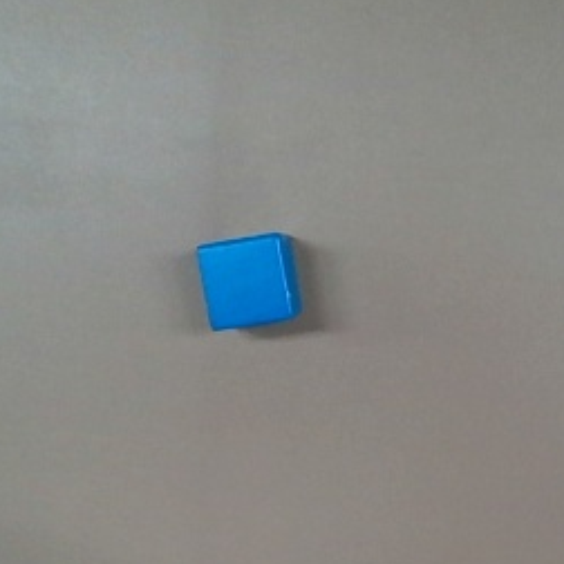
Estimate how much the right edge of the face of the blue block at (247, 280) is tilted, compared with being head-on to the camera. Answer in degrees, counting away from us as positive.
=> -14
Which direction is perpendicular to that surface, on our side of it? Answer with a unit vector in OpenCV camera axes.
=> (-0.20, 0.02, -0.98)
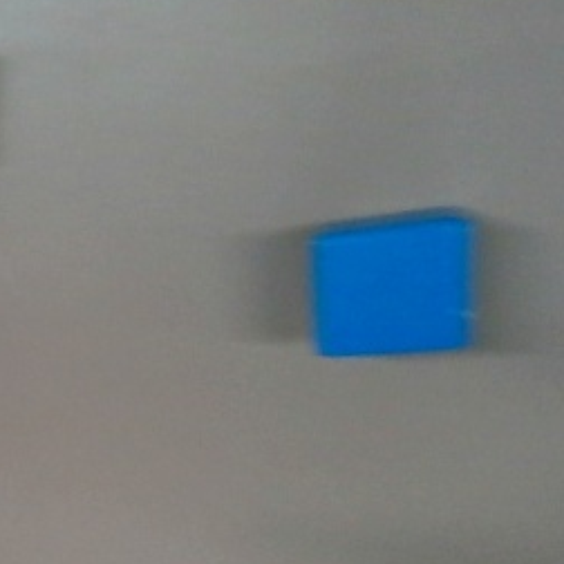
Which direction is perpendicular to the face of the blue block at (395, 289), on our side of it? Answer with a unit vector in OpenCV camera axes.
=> (-0.15, 0.14, -0.98)
